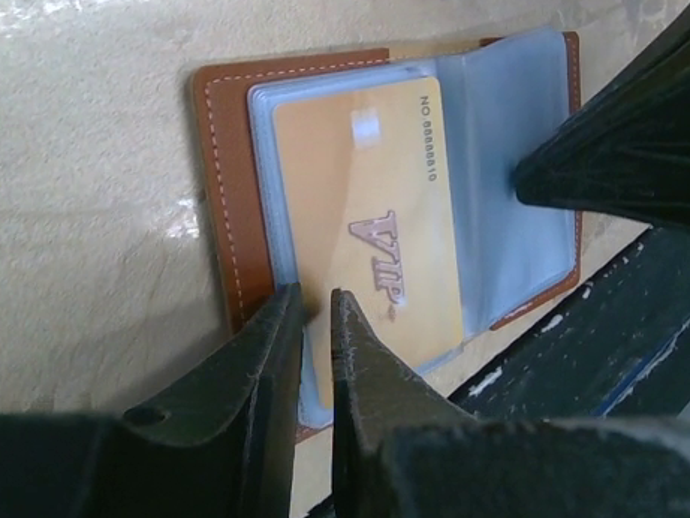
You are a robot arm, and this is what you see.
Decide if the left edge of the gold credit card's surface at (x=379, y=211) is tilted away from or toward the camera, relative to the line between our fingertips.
toward the camera
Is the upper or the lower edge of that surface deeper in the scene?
the lower edge
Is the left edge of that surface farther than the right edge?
no
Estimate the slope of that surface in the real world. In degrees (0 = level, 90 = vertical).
5°
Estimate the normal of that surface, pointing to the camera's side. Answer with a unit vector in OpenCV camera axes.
x=0.52, y=0.20, z=-0.83
